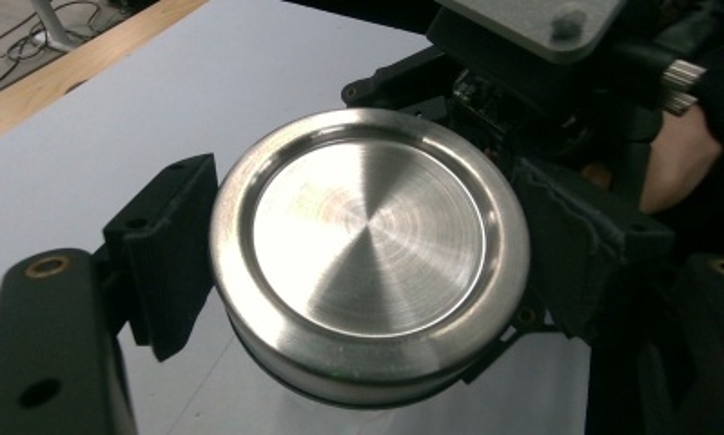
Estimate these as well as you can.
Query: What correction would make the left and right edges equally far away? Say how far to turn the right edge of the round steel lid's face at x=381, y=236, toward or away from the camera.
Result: Turn it toward the camera by 7 degrees
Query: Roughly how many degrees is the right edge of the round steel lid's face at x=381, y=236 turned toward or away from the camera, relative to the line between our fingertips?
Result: Away by 1 degree
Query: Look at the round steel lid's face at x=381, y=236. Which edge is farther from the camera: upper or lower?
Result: Upper
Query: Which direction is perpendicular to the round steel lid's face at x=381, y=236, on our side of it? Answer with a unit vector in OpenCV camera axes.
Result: (0.06, -0.52, -0.85)
